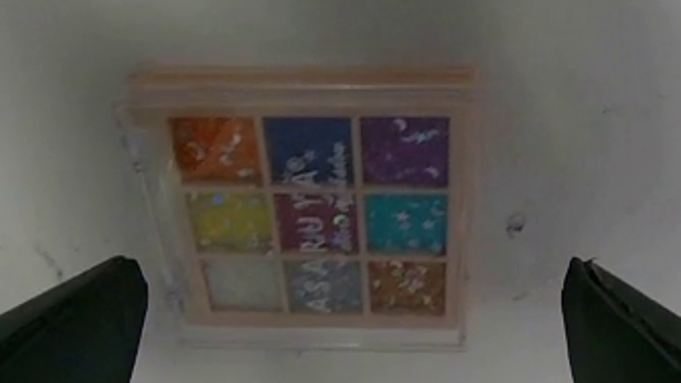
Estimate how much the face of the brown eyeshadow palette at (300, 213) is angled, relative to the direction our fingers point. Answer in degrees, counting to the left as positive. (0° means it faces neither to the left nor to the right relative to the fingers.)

4

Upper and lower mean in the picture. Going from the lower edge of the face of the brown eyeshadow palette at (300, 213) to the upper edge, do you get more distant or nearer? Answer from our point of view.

nearer

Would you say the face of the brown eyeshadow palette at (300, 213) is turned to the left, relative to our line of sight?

yes

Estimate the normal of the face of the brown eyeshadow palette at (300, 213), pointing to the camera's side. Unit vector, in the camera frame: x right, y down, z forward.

x=-0.12, y=0.64, z=-0.76

